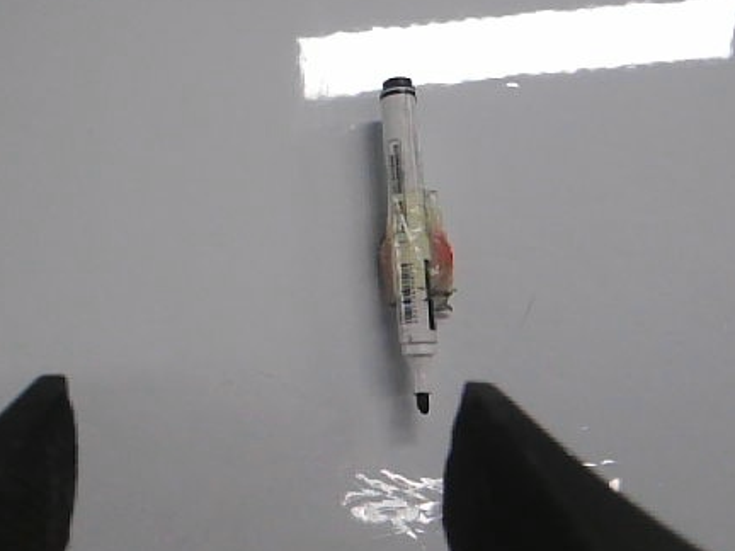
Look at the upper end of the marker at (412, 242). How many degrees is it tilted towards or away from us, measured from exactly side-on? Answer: away by 11°
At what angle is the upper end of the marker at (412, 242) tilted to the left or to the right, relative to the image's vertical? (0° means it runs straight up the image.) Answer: left by 5°
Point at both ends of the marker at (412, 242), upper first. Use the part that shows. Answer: (398, 77) and (426, 414)
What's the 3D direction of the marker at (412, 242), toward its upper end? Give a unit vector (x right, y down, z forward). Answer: [-0.06, -0.99, 0.16]
